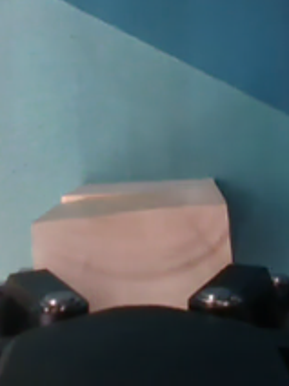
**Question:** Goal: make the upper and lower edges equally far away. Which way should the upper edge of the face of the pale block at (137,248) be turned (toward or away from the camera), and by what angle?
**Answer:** turn it 3° away from the camera

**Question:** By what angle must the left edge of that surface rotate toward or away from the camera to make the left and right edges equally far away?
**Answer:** turn it 1° toward the camera

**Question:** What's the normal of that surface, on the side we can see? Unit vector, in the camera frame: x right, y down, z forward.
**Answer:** x=-0.01, y=0.00, z=-1.00

